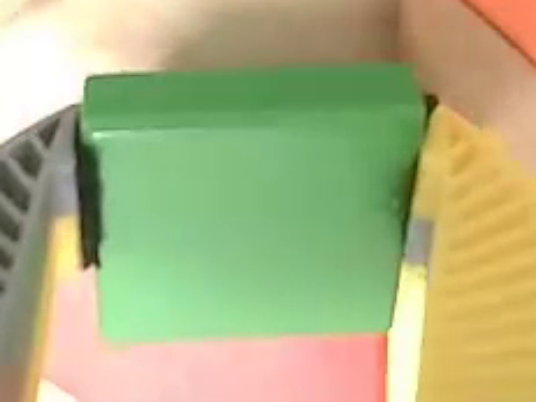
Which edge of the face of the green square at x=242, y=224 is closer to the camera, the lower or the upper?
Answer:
upper
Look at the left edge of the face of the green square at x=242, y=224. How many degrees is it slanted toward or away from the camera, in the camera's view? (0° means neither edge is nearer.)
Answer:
toward by 6°
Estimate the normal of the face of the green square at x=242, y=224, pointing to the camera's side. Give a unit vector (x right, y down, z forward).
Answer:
(0.10, 0.64, -0.76)
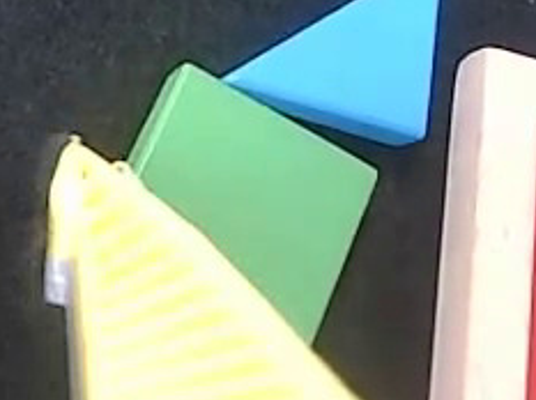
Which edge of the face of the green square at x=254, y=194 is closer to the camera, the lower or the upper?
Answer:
lower
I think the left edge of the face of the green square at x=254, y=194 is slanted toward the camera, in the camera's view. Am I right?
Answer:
yes
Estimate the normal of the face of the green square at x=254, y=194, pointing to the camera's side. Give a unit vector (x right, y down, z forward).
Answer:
(0.43, -0.14, -0.89)
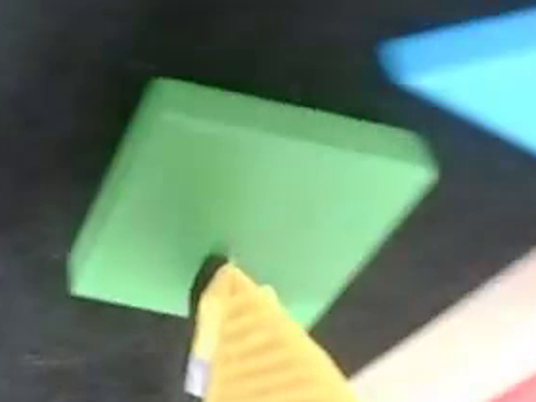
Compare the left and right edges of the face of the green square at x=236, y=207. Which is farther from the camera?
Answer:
right
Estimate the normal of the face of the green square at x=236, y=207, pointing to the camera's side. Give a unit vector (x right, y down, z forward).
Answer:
(0.15, 0.68, -0.71)
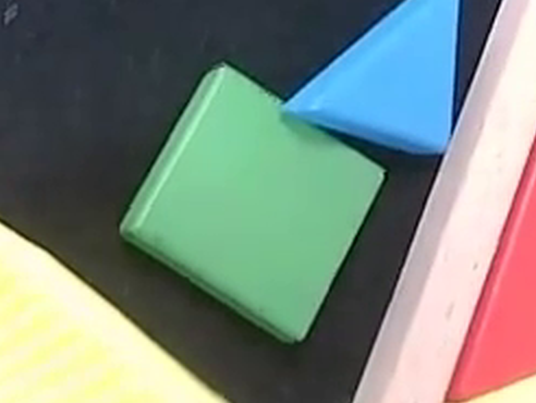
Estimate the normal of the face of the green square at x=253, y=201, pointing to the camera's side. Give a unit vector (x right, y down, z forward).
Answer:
(0.41, -0.05, -0.91)
